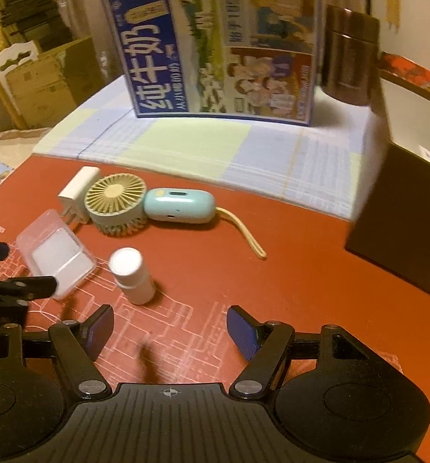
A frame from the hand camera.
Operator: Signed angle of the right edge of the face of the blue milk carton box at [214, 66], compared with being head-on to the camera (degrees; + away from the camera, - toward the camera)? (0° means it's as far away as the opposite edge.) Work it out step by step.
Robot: Normal (right, down, forward): (-0.17, 0.79, -0.59)
Result: -8
